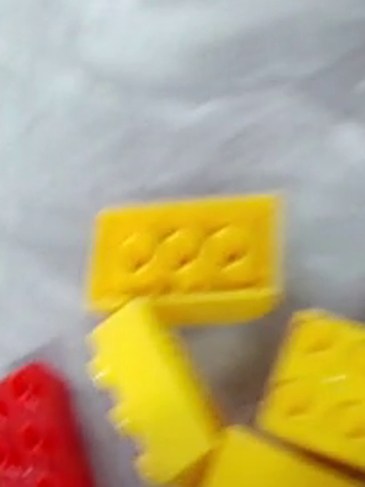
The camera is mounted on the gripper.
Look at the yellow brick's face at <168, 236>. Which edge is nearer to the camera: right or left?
The right edge
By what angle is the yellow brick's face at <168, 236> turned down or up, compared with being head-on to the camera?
Up by 24 deg
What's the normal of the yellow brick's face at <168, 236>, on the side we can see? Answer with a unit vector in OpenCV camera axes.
(-0.33, -0.38, -0.86)
